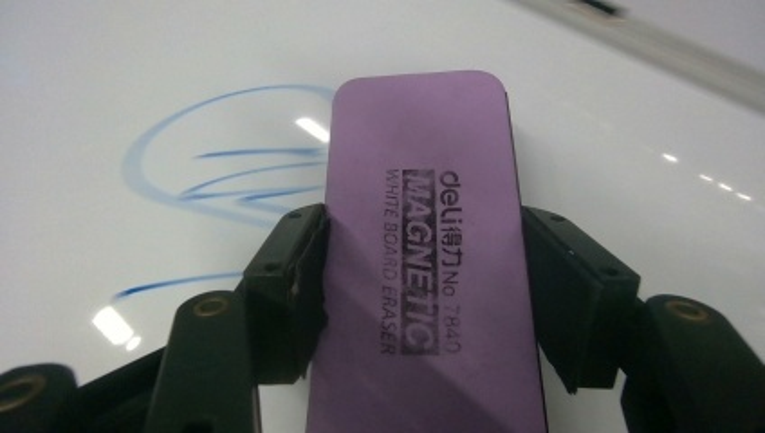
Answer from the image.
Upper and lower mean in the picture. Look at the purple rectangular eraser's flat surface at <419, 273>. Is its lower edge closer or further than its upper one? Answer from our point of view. Closer
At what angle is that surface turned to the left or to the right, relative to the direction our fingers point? 8 deg left
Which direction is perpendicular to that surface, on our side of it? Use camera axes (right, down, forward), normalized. (-0.11, -0.32, -0.94)
